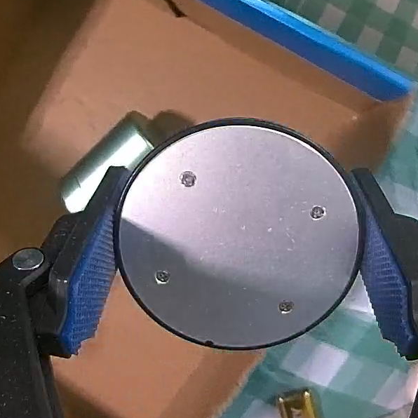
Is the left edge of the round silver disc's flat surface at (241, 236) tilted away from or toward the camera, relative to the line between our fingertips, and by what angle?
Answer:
Away by 1 degree.
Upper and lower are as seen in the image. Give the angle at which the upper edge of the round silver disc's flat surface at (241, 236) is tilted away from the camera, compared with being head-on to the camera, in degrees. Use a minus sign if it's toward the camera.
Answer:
-10
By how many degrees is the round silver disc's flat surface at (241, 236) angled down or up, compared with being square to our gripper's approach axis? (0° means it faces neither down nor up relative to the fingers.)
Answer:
Up by 27 degrees.
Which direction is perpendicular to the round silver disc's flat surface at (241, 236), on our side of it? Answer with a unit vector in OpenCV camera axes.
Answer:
x=-0.08, y=0.12, z=-0.99
